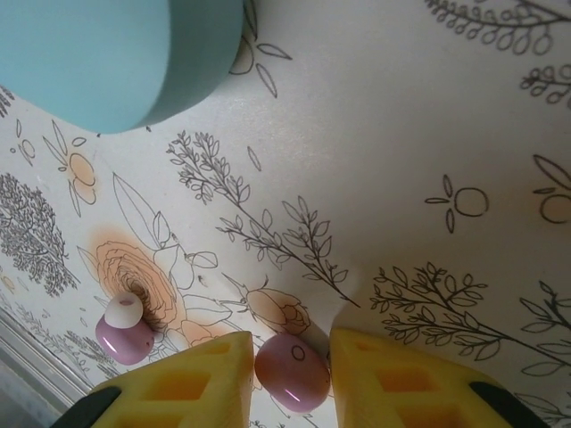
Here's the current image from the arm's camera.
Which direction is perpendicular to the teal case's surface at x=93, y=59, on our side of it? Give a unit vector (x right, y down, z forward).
(-0.39, 0.49, -0.78)
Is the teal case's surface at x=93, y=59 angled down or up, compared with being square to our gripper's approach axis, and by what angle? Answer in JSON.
{"direction": "down", "degrees": 7}
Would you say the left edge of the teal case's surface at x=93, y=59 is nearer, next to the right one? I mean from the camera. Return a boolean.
False
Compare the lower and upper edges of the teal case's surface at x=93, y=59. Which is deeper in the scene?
The lower edge
